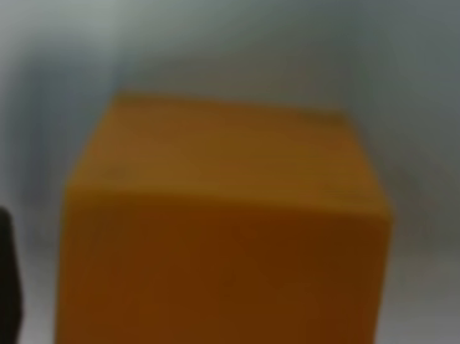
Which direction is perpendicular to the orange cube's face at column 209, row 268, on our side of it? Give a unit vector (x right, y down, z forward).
(0.01, 0.34, -0.94)

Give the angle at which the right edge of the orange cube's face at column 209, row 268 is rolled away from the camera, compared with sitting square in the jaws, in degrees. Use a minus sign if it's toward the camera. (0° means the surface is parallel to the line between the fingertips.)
-2

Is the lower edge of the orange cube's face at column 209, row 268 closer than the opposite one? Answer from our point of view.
No

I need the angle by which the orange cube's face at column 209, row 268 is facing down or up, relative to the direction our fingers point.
Up by 12 degrees

